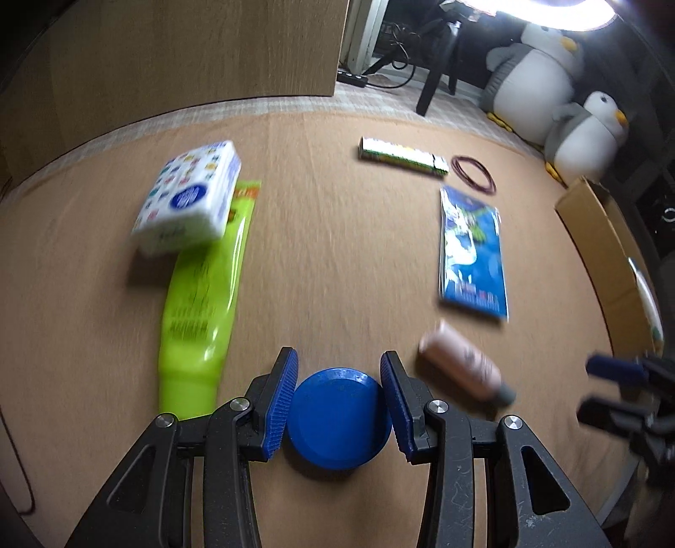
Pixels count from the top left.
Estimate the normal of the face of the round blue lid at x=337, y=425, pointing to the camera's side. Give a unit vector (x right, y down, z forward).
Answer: x=0.08, y=-0.45, z=-0.89
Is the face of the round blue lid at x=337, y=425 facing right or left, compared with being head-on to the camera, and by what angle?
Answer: Right by 5 degrees
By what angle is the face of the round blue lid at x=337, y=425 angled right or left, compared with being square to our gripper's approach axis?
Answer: Right by 5 degrees
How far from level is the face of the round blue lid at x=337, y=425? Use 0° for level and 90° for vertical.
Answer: 5 degrees
